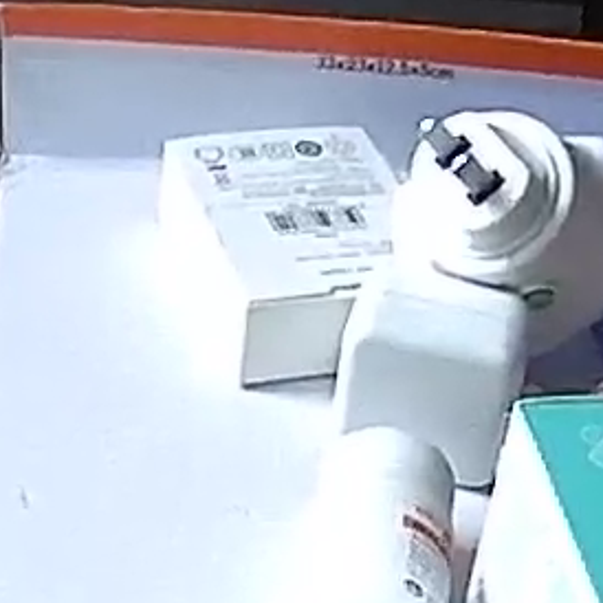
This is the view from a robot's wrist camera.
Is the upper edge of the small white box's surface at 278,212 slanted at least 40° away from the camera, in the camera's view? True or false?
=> True.
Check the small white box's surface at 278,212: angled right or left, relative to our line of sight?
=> Right.
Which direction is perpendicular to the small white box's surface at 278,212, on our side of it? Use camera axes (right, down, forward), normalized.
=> [0.10, -0.80, -0.59]
